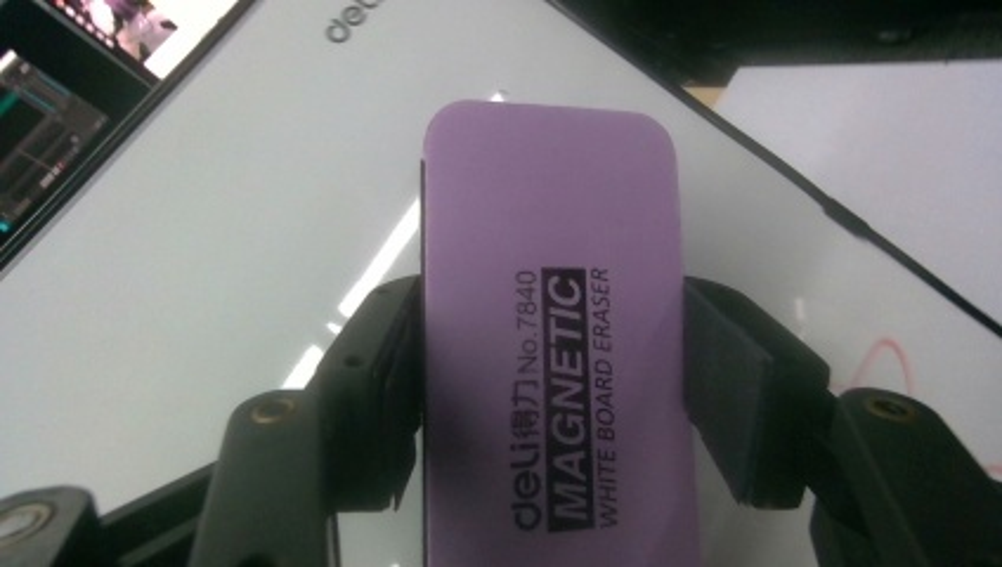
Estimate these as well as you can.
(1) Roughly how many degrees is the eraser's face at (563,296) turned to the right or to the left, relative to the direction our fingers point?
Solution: Right by 7 degrees.
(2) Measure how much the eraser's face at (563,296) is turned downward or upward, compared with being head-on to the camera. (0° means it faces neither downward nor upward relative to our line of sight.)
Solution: Up by 5 degrees.
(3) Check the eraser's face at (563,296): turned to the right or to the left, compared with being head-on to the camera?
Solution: Right.
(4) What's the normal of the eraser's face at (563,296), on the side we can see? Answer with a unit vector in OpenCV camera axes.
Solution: x=0.10, y=-0.11, z=-0.99
